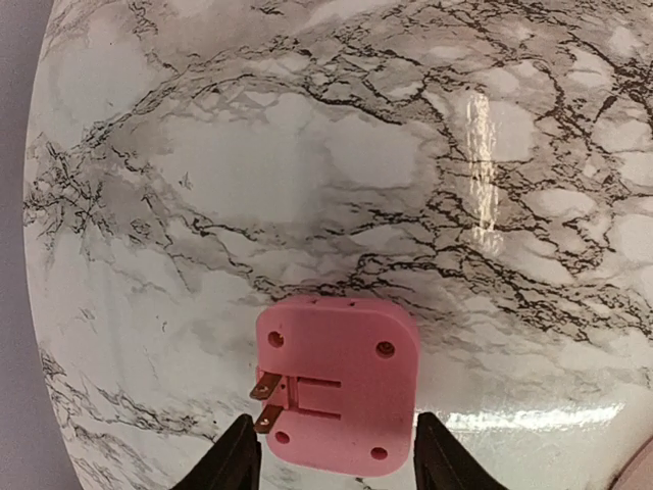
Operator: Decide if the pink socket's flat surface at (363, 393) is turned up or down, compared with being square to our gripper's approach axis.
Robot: Up
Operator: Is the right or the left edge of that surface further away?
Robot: Left
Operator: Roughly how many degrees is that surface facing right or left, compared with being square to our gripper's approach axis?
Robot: 16° left
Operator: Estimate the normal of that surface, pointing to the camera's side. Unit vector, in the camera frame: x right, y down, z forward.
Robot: x=-0.28, y=0.06, z=-0.96
